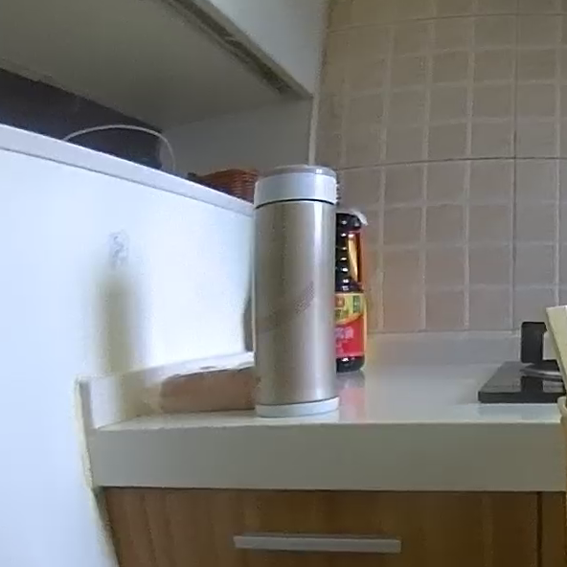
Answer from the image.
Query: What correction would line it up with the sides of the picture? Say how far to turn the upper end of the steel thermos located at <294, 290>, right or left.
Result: turn it 1° right
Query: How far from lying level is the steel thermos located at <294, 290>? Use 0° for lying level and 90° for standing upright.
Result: 88°
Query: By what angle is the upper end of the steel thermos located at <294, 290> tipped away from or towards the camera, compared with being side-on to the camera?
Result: 3° away from the camera
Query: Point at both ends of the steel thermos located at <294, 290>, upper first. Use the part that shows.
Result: <297, 165> and <299, 416>
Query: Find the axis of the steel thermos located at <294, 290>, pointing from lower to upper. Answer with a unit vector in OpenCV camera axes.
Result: x=-0.04, y=-1.00, z=0.06
